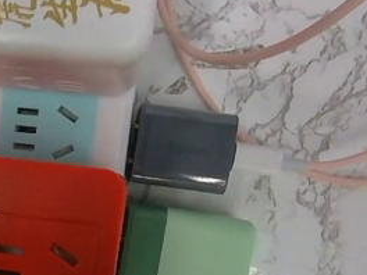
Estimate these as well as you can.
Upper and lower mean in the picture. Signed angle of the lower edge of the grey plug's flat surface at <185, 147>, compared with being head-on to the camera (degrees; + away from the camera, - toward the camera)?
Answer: -3
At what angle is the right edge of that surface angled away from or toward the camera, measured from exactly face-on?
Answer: Away by 9 degrees
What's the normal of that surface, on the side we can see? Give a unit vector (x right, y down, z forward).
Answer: [0.15, -0.07, -0.99]
